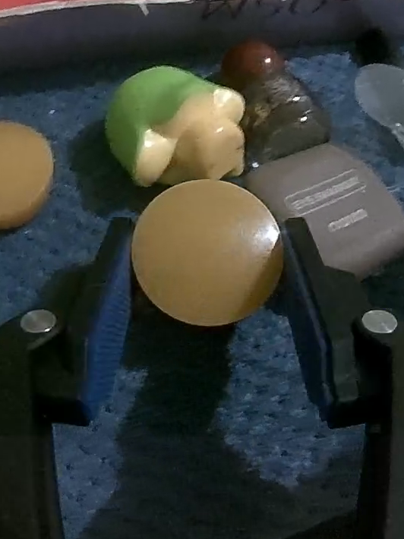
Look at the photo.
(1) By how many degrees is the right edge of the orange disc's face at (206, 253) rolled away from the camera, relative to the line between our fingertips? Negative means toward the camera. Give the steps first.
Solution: Normal (right, down, forward): [0.12, -0.26, -0.96]
Line between the fingertips: [1.00, 0.00, 0.01]
Result: 7
